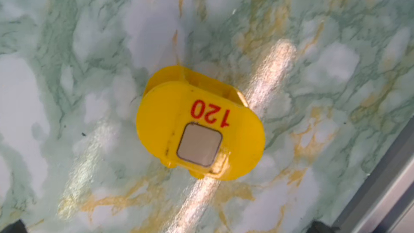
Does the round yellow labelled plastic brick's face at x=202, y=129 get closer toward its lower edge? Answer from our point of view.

nope

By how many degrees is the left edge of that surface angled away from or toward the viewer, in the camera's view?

toward the viewer by 7 degrees

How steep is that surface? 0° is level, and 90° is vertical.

1 degree

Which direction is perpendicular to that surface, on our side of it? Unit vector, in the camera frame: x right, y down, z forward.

(0.12, 0.37, -0.92)

